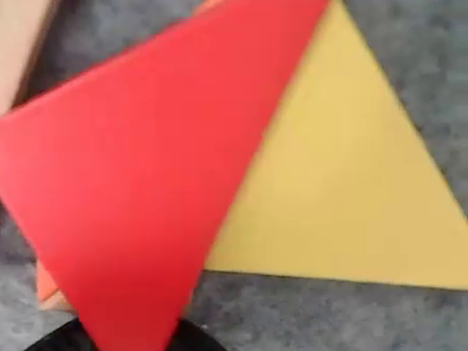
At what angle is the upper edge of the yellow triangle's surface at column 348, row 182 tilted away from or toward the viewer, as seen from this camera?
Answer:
20° toward
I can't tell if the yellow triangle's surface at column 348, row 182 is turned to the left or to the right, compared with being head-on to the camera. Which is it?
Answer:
Right
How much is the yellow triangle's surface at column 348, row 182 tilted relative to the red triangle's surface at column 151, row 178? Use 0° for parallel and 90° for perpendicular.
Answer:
12°
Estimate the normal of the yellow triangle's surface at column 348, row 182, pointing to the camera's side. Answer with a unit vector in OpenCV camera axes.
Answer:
(0.13, 0.31, -0.94)
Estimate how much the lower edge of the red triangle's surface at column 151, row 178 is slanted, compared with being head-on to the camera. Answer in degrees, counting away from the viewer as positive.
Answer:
16
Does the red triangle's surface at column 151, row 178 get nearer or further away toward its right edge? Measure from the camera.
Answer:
Further away
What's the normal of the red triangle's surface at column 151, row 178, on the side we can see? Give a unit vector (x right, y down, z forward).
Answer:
(0.33, 0.27, -0.90)
